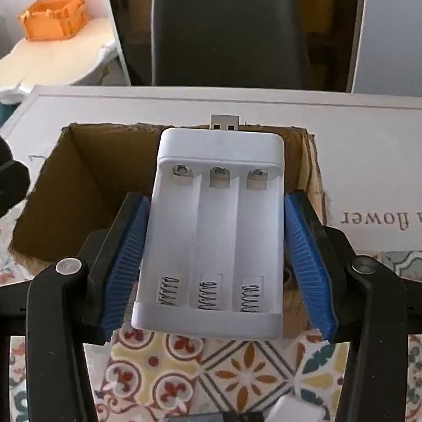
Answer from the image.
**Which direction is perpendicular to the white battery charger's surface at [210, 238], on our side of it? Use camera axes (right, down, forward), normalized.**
(0.02, -0.38, -0.92)

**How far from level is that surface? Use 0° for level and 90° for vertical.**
14 degrees

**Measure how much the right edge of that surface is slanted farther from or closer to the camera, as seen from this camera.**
1 degree farther from the camera

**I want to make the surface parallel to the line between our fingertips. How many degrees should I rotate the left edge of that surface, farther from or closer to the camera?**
turn it 2 degrees farther from the camera

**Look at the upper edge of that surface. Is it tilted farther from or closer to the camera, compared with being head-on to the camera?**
farther from the camera

